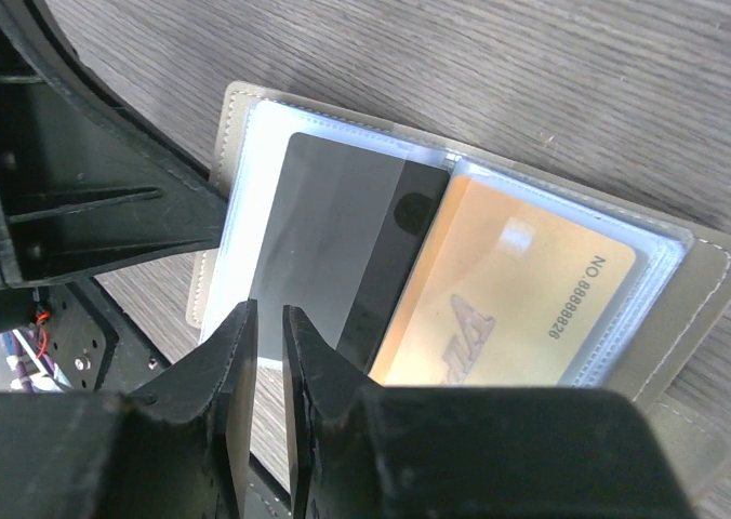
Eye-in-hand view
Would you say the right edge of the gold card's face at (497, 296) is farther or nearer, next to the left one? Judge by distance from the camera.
nearer
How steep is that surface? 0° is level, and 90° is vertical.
15°
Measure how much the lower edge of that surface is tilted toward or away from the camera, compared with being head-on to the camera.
7° away from the camera
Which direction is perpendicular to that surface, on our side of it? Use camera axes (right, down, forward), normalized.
x=-0.65, y=0.05, z=-0.76
